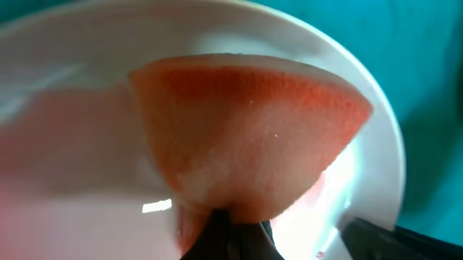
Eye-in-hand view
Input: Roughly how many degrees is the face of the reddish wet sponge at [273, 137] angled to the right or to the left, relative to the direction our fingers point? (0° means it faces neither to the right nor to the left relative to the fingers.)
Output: 16° to the right
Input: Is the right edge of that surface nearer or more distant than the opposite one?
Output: more distant
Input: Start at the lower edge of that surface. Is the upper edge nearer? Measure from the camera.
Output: yes
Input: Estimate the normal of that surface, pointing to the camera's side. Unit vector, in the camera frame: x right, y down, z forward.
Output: (0.27, 0.22, -0.94)
